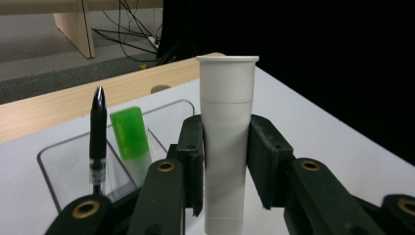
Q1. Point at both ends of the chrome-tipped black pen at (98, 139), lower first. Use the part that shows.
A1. (97, 195) and (99, 86)

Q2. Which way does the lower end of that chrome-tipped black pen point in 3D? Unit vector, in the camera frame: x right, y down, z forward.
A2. x=-0.10, y=0.98, z=0.14

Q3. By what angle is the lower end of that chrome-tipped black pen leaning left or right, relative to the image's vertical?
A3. left by 1 degree

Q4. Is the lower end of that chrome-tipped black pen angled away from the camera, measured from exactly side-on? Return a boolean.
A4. true

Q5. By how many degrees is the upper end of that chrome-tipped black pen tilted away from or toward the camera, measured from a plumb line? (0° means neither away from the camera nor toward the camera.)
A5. away from the camera by 33 degrees

